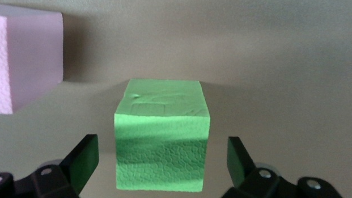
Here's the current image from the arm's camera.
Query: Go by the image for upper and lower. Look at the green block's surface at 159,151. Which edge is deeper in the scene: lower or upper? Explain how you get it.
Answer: Normal (right, down, forward): x=0.00, y=0.40, z=-0.92
Result: Lower.
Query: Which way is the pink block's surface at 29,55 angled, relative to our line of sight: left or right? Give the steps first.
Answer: Normal (right, down, forward): x=0.99, y=0.14, z=0.05
Result: Right.
